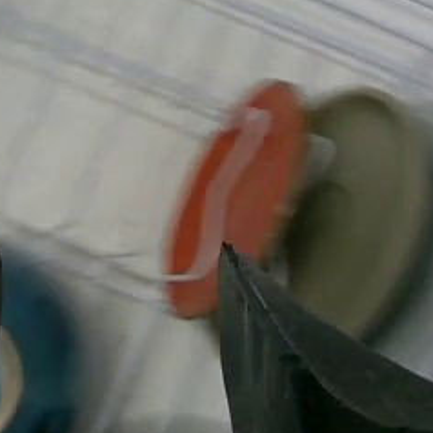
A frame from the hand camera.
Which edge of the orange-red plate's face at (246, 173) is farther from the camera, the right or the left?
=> Left
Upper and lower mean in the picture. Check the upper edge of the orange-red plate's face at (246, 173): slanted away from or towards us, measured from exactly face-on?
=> Away
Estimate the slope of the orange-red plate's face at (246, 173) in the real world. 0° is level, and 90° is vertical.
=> 66°
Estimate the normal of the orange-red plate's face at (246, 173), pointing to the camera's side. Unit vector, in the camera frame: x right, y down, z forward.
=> x=-0.79, y=-0.32, z=-0.53
